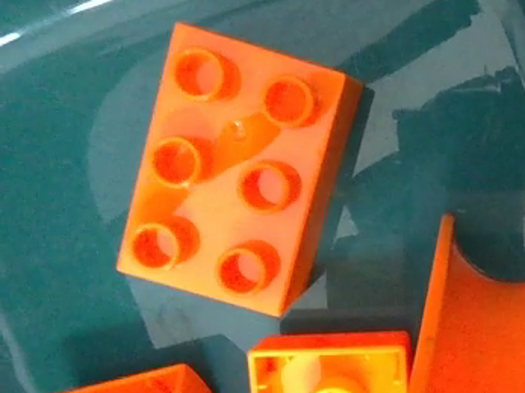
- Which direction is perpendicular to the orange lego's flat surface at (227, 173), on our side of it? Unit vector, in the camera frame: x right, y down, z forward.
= (-0.30, 0.10, -0.95)
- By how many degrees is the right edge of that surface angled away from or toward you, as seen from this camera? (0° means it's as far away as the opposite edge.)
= toward by 20 deg
